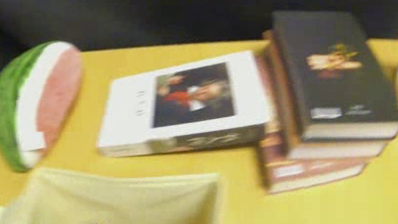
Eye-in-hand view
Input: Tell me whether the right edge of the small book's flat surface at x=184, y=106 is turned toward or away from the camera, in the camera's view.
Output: toward the camera
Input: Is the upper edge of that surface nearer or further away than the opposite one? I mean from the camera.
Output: further away
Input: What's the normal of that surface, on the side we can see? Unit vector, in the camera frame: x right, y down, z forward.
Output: (-0.21, -0.65, -0.73)
